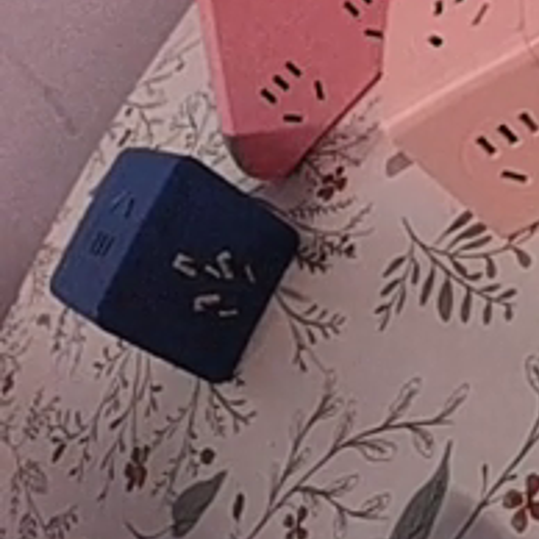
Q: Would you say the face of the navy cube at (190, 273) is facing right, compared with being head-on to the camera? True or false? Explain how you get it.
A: Normal (right, down, forward): x=0.48, y=0.20, z=-0.86
Result: true
